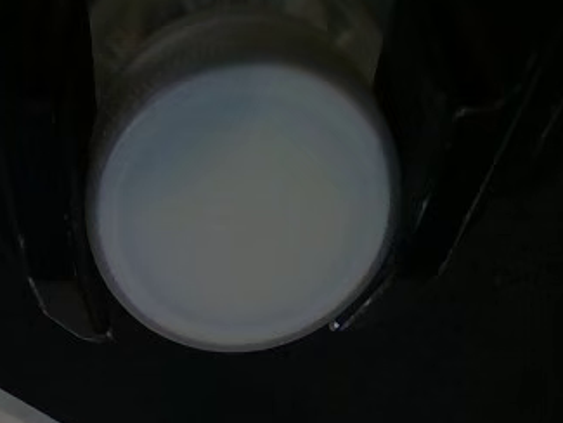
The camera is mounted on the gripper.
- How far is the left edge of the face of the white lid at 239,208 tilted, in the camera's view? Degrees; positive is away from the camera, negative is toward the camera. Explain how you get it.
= Normal (right, down, forward): [0.13, 0.36, -0.93]
Result: -5
